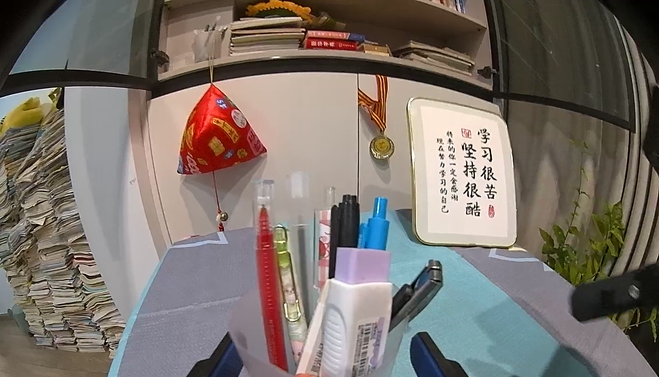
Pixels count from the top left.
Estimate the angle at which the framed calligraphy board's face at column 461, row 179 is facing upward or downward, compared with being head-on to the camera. 14° up
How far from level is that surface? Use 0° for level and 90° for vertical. 65°
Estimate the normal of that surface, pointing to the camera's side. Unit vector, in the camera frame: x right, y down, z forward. x=-0.05, y=-0.19, z=-0.98
